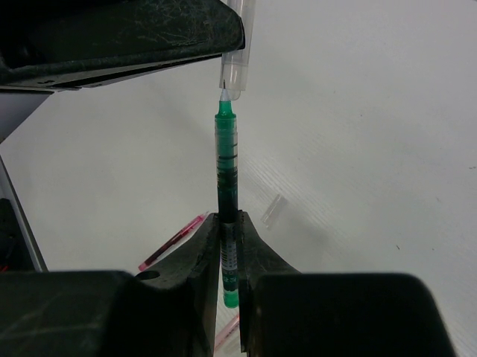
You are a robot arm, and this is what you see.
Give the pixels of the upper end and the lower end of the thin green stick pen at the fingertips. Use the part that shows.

224,88 and 230,307

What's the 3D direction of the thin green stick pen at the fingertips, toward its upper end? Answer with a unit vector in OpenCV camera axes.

(-0.01, -0.92, -0.38)

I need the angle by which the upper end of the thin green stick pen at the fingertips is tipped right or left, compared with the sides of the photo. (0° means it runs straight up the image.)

Left by 2 deg

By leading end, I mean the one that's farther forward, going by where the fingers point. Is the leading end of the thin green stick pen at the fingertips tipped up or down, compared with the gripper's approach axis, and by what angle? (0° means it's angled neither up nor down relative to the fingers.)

Up by 63 deg

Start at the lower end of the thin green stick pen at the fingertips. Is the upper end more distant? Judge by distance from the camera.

No

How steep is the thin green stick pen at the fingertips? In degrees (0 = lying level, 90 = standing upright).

41 deg

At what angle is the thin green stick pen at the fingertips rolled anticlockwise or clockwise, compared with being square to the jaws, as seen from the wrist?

0 deg

